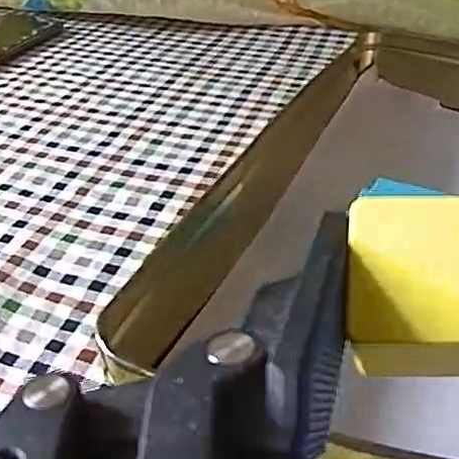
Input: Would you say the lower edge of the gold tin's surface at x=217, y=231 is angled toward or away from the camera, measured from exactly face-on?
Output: away from the camera
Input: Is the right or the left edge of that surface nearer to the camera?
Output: the left edge
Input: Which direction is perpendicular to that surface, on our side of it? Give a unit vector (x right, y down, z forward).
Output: (0.91, 0.21, -0.37)
